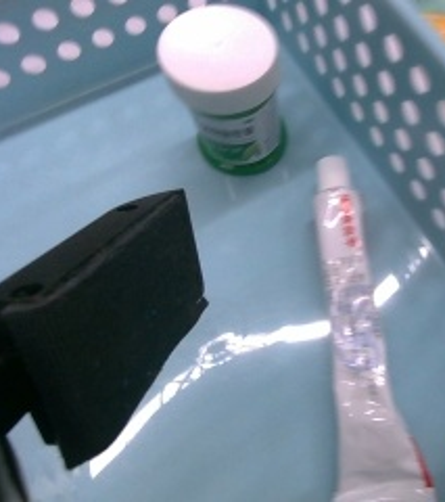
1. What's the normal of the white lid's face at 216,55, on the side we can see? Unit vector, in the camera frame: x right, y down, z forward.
[-0.26, -0.32, -0.91]
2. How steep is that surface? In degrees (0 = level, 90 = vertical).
1°
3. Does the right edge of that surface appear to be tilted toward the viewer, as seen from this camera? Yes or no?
yes
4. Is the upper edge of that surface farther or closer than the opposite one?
farther
